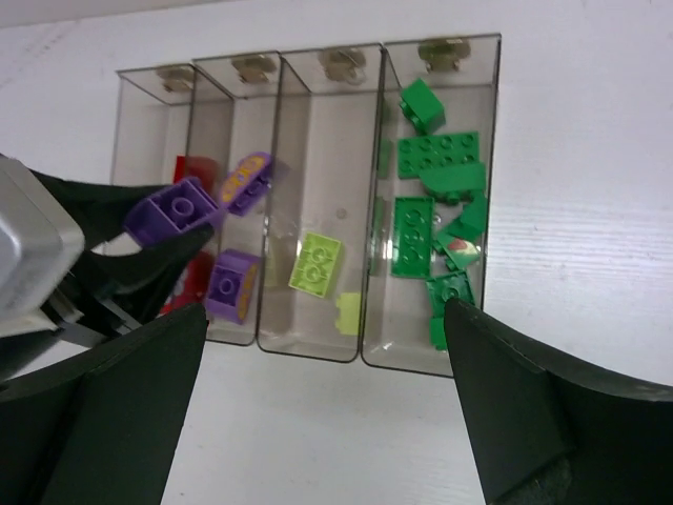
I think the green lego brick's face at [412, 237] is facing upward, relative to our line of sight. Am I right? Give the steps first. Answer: Normal (right, down, forward): (-0.34, -0.11, -0.93)
Result: yep
